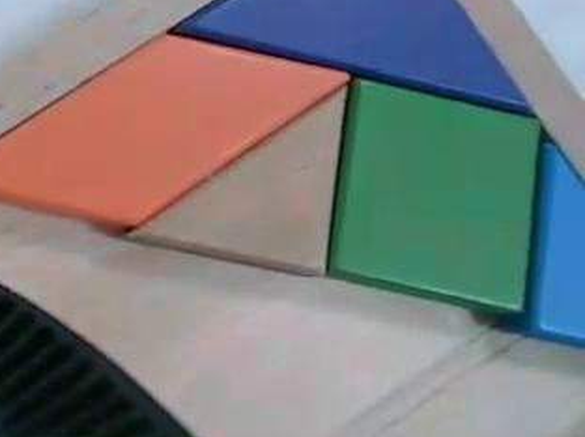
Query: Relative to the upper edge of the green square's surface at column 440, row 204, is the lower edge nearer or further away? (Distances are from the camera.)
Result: Nearer
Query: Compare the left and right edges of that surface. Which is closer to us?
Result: Left
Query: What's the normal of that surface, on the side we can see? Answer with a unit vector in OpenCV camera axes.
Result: x=0.40, y=-0.10, z=-0.91
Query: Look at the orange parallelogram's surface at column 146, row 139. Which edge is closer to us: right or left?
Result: Left
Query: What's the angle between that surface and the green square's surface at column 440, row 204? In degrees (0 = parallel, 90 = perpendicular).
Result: 1°
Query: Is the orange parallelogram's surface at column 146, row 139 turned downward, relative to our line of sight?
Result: No
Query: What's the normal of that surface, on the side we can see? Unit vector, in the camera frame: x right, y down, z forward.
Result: x=0.40, y=-0.09, z=-0.91
